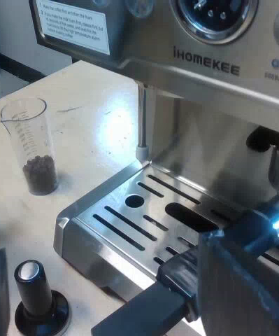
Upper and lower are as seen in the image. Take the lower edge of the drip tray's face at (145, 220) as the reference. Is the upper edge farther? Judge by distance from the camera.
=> Yes.
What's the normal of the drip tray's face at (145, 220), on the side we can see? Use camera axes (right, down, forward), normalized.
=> [-0.04, -0.78, -0.63]
